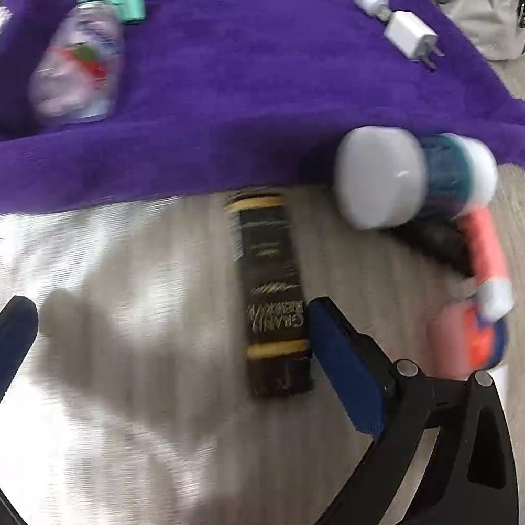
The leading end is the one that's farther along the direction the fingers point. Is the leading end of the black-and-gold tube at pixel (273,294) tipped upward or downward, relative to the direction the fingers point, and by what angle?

46 degrees up

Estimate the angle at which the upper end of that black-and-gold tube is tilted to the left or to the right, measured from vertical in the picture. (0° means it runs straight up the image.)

6 degrees left

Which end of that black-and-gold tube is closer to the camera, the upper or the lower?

lower

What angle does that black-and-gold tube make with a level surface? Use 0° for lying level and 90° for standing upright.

3 degrees

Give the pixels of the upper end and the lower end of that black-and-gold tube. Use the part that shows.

(259,189) and (280,398)

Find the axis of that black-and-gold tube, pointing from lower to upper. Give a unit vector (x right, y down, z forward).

(-0.12, -0.95, 0.30)

